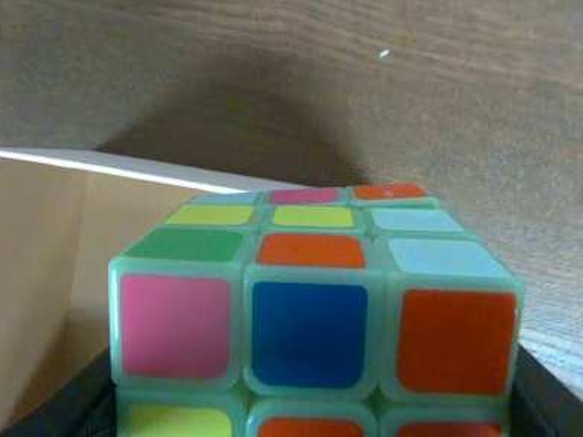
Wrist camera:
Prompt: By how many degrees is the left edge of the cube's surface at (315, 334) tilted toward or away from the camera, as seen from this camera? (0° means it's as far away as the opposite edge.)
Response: away by 1 deg

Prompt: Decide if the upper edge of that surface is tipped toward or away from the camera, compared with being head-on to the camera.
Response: toward

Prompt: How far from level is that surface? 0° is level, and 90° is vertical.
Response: 6 deg

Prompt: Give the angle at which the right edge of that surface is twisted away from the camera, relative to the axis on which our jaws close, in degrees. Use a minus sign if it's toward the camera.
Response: -3

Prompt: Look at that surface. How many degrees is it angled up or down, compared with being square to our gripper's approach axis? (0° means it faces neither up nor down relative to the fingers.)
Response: up by 17 deg

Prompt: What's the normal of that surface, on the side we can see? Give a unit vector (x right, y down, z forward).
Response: [-0.07, 0.23, -0.97]

